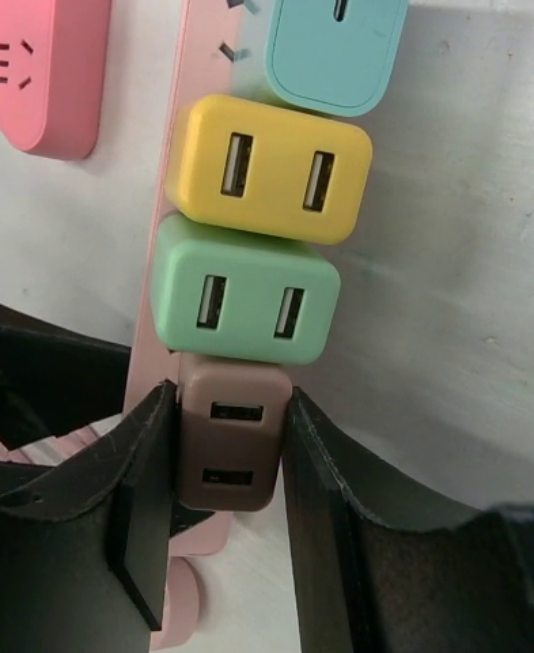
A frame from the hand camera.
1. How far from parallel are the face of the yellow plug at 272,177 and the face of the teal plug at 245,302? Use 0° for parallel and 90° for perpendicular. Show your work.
Normal (right, down, forward): [0.16, 0.32, -0.93]
Other normal: [0.15, 0.35, -0.92]
Result: 2°.
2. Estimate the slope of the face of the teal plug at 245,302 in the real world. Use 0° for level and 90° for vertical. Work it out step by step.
Normal (right, down, forward): [0.15, 0.35, -0.92]
Up: [-0.58, 0.11, -0.81]
Result: 46°.
